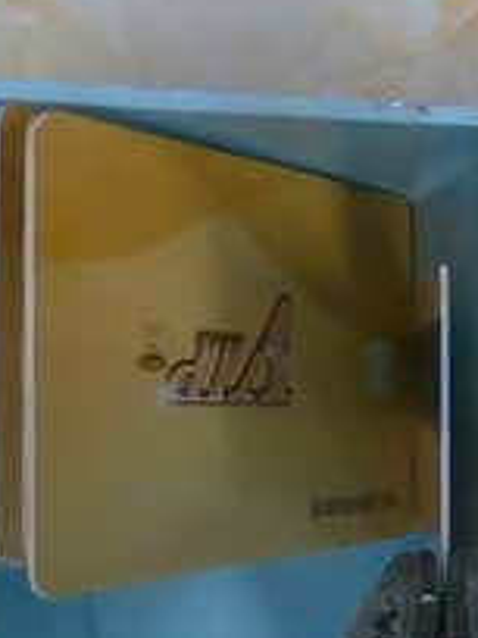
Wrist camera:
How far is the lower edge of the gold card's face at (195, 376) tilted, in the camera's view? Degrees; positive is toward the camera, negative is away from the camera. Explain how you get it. Normal (right, down, forward): (0.71, -0.06, -0.70)
Result: 3
